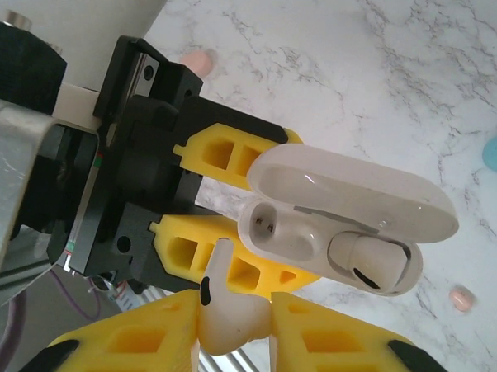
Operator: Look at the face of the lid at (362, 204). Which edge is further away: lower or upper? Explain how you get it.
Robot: Normal (right, down, forward): (-0.32, 0.73, -0.60)
Result: The lower edge
